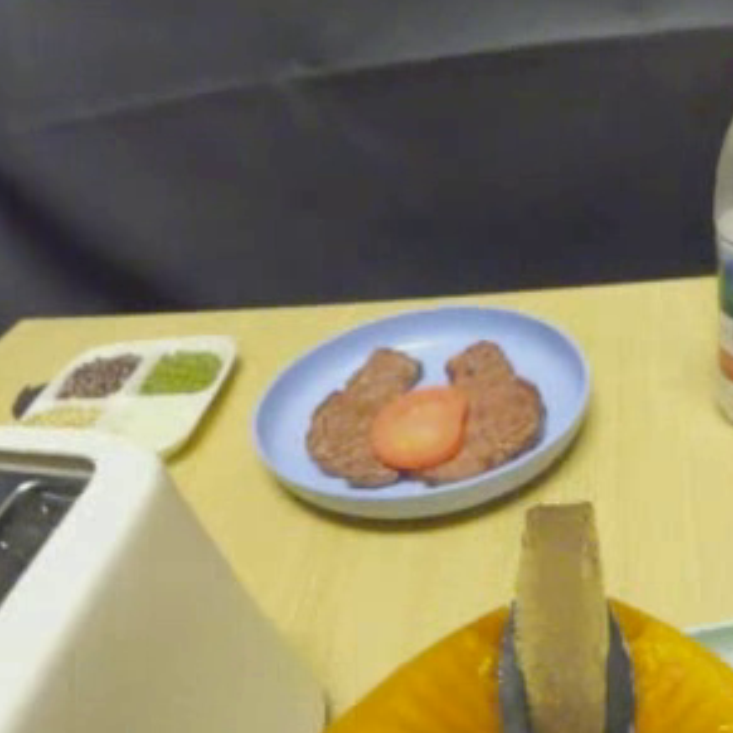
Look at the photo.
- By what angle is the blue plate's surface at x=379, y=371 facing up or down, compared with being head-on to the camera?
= up by 55°
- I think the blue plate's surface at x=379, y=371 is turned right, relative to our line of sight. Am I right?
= no
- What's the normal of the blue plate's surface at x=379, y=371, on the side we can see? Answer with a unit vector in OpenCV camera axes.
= (-0.24, -0.80, -0.55)
